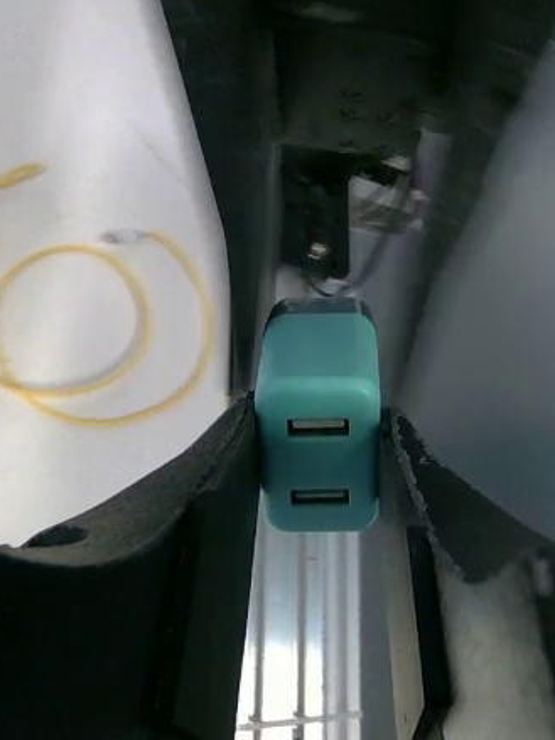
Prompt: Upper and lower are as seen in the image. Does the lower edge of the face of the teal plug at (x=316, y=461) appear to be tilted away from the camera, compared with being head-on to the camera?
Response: Yes

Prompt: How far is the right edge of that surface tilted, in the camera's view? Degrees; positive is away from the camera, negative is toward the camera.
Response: -1

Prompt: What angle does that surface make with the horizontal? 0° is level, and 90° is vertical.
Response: 53°

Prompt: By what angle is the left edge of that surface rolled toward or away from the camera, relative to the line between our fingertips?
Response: Toward the camera by 2°

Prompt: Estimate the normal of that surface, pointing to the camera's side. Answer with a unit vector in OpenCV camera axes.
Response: [-0.07, 0.49, -0.87]

